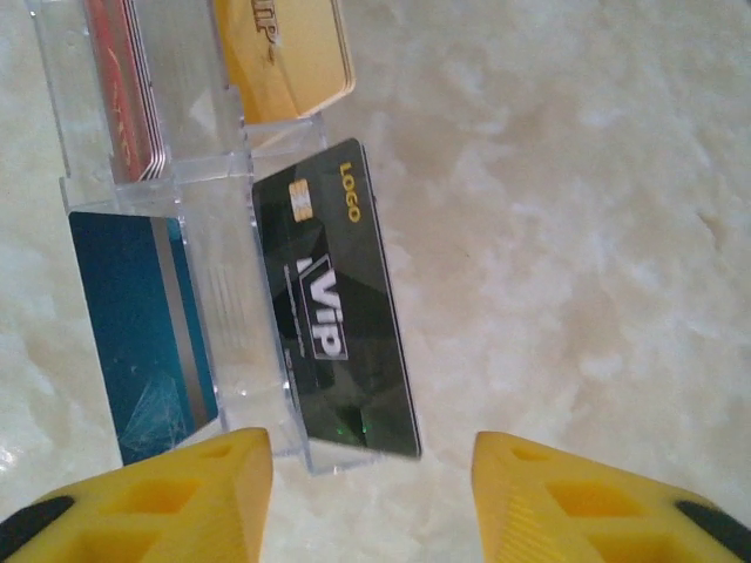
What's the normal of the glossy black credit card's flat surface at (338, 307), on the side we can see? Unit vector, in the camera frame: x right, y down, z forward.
(-0.62, 0.14, -0.77)

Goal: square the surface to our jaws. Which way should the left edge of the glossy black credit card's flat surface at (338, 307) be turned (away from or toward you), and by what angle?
Turn it 39° toward me.

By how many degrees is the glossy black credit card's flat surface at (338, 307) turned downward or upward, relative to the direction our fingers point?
15° up.

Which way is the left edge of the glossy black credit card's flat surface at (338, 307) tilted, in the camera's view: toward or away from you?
Away.

